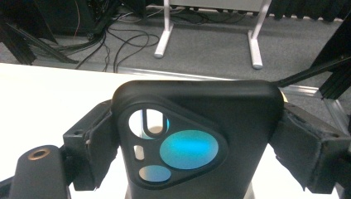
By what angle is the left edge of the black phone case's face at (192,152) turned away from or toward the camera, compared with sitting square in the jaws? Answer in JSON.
{"direction": "toward", "degrees": 1}
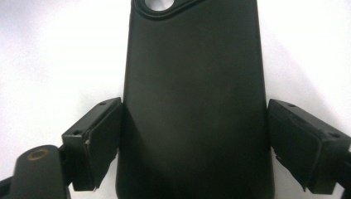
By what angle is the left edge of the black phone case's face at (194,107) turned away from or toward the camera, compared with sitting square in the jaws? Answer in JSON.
{"direction": "away", "degrees": 4}
